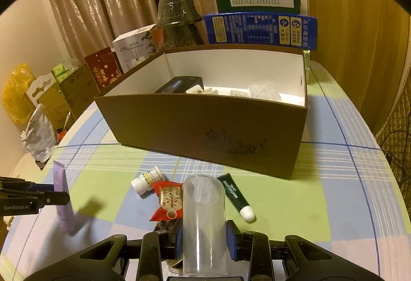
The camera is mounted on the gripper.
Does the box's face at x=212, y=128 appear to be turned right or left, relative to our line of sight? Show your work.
Normal (right, down, forward): [-0.39, 0.66, -0.64]
Result: left
